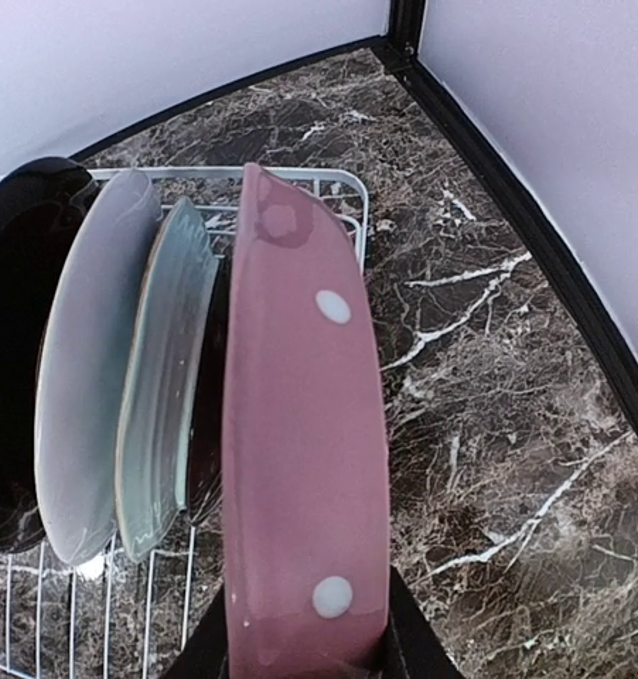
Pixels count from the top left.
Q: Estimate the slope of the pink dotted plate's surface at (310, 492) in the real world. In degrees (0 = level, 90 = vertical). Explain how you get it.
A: Normal (right, down, forward): (0.42, -0.37, -0.83)
Up: (-0.03, -0.30, -0.95)
Result: 27 deg
